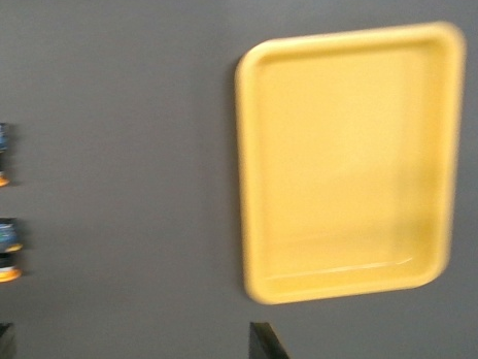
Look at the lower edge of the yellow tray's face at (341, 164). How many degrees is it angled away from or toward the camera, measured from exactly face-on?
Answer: 12 deg away from the camera
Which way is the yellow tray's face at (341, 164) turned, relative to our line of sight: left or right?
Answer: right
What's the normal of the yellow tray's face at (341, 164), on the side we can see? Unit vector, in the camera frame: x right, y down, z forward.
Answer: (0.24, 0.21, -0.95)
